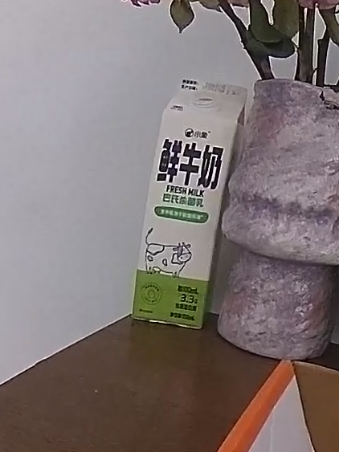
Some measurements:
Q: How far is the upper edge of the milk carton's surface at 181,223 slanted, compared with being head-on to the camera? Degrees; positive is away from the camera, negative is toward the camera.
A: -7
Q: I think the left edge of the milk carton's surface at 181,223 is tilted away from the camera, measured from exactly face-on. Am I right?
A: yep
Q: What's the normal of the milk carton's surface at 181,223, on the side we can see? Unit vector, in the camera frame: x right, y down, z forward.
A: (-0.21, 0.12, -0.97)
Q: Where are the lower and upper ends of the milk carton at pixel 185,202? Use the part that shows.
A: 165,323 and 212,81
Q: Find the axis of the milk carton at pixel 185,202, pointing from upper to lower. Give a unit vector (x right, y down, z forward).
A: (-0.16, 0.98, 0.15)
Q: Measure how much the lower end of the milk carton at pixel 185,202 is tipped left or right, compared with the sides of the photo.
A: 11 deg left
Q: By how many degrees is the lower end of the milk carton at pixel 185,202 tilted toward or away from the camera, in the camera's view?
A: 6 deg away
